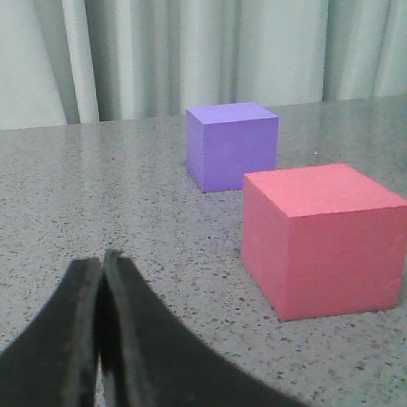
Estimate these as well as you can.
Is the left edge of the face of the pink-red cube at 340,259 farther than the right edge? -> no
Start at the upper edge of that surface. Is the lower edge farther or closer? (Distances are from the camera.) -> farther
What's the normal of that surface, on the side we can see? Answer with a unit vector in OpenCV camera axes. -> [0.26, 0.40, -0.88]
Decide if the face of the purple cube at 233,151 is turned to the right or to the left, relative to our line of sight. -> right
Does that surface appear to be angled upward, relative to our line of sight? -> no
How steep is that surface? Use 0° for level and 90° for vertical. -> 90 deg
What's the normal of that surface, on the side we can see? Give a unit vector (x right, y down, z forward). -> [0.24, 0.41, -0.88]
